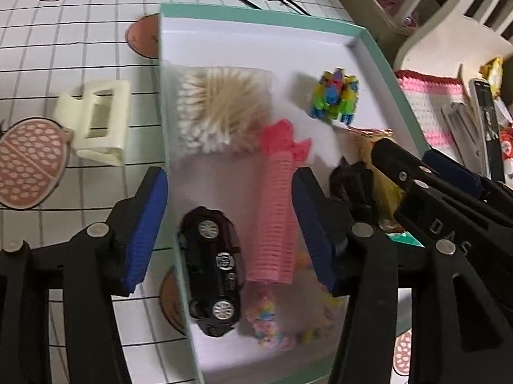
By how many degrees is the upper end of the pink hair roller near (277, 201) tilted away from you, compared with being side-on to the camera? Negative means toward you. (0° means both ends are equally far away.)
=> 26
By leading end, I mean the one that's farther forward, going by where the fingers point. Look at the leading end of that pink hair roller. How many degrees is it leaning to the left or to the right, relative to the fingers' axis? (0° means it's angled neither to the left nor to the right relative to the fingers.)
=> right by 11 degrees
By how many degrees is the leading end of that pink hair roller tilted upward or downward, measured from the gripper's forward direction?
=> up by 32 degrees
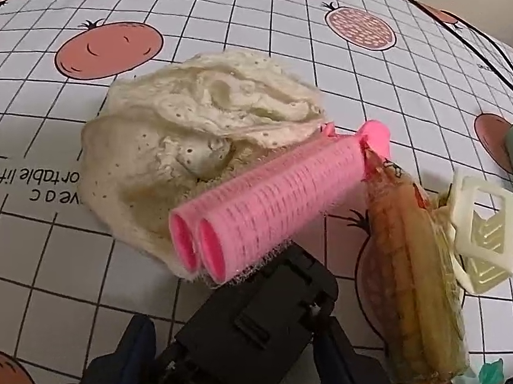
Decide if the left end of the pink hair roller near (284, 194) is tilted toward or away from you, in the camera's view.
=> toward
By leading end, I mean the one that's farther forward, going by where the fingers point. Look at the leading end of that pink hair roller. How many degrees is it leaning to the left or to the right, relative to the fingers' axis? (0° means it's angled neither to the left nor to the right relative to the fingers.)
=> right by 46 degrees
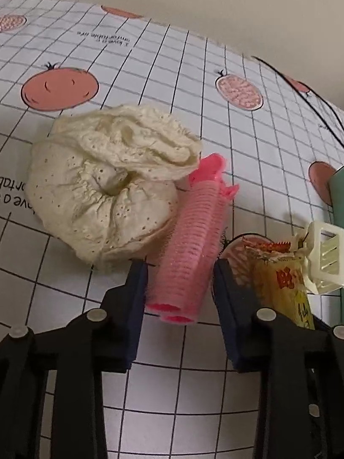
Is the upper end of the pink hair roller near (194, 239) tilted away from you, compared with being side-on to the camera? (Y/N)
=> Y
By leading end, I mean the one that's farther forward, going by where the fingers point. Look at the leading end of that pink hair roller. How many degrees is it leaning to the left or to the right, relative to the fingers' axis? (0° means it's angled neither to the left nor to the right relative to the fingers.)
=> right by 18 degrees
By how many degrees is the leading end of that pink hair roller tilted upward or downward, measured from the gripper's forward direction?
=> up by 29 degrees
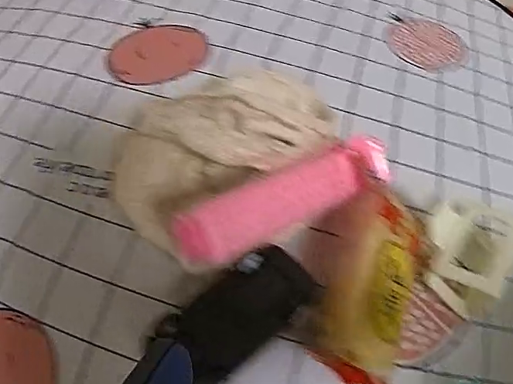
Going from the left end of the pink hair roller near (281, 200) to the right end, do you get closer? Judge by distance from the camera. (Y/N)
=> N
